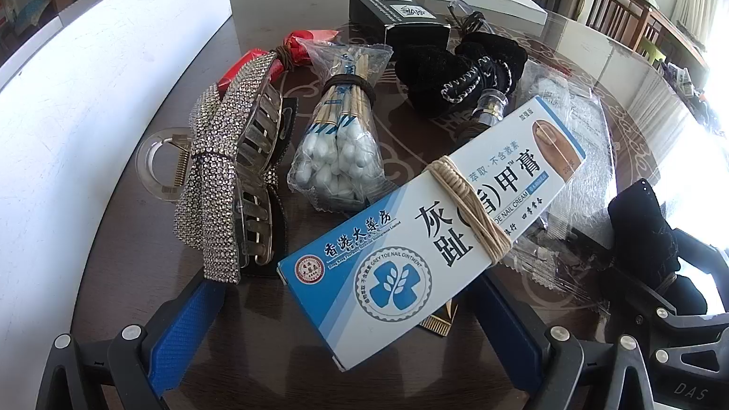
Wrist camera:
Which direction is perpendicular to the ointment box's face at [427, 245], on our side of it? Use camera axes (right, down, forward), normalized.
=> (0.08, -0.31, -0.95)
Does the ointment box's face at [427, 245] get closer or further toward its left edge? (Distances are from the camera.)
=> Closer
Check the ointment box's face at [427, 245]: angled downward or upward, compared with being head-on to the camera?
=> Upward
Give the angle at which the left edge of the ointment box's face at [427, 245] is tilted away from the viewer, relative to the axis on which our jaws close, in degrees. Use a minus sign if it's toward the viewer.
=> 0
